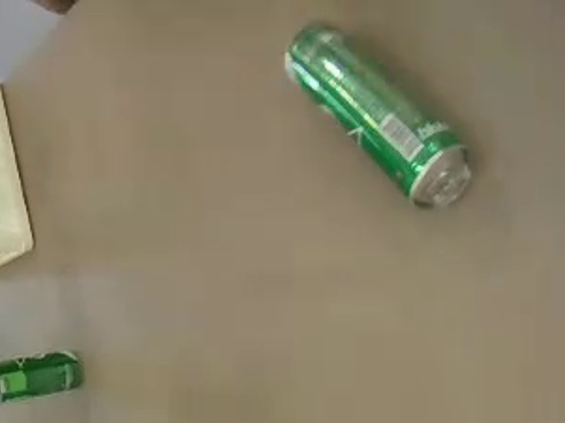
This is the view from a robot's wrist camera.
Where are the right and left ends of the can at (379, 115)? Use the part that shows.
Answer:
(457, 198) and (295, 38)
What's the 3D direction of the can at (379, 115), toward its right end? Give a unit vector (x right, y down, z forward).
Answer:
[0.56, 0.68, -0.47]
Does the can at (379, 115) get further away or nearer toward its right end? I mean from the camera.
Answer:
Nearer
